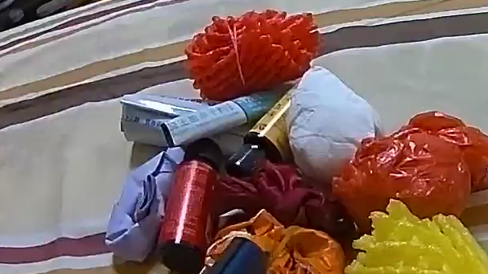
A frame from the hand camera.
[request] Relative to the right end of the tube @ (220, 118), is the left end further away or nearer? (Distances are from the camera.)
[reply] nearer
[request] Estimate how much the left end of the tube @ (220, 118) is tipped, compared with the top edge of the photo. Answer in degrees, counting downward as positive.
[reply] 17
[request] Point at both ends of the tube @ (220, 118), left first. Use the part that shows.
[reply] (159, 138) and (282, 99)
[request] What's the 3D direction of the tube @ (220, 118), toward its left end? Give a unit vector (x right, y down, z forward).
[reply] x=-0.82, y=0.28, z=-0.50
